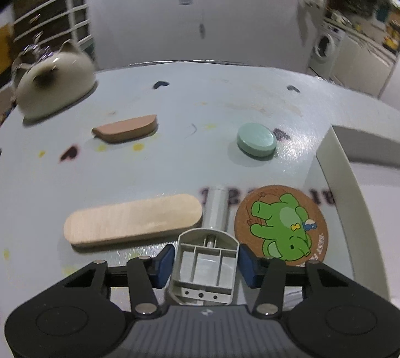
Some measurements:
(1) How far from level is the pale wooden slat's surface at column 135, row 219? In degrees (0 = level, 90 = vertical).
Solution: 0 deg
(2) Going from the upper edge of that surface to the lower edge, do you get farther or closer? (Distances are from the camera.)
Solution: Closer
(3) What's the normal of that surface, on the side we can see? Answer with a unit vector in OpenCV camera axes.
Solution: x=0.01, y=-0.60, z=-0.80
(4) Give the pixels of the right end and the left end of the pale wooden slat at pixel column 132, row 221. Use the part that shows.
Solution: column 202, row 209 and column 63, row 233
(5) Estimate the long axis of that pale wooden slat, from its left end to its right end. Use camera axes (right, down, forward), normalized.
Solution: x=0.98, y=-0.15, z=0.13
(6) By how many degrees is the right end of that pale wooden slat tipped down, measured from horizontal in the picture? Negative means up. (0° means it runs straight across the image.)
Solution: -10
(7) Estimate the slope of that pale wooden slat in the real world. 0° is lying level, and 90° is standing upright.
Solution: 0 deg
